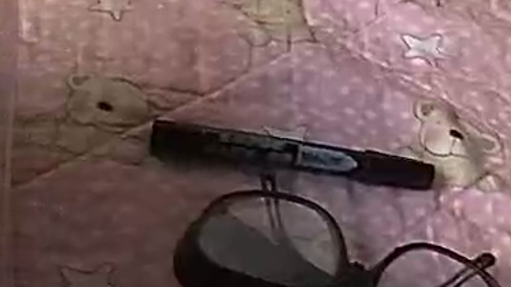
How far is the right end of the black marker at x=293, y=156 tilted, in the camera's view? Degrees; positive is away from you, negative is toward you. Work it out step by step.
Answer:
Ends: right x=438, y=177; left x=147, y=139
Axis, left to right (right, down, forward): (0.99, 0.13, 0.08)
Result: 7
